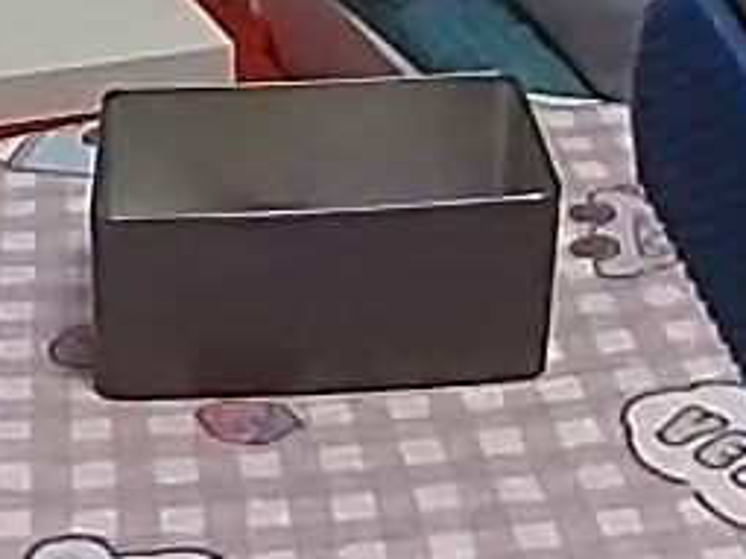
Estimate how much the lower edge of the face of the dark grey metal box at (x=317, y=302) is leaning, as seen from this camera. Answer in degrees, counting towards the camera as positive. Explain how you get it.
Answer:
Normal (right, down, forward): [0.10, 0.50, -0.86]
Result: -31
